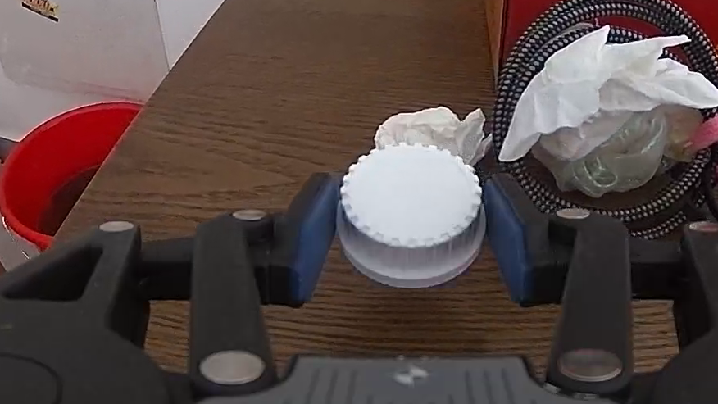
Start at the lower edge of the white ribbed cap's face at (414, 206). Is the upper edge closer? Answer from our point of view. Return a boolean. False
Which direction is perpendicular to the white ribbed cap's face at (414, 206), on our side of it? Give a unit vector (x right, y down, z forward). x=-0.04, y=-0.59, z=-0.81
